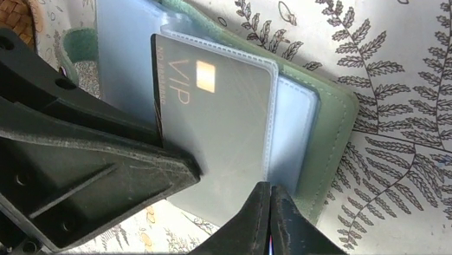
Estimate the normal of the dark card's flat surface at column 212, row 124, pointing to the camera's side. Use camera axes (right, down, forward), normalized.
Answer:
[-0.60, 0.40, -0.69]
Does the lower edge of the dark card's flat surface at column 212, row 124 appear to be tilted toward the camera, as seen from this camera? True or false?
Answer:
False.
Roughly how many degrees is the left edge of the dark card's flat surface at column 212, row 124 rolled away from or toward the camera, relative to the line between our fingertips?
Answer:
Away by 30°.
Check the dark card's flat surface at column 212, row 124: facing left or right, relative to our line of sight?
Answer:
Left.
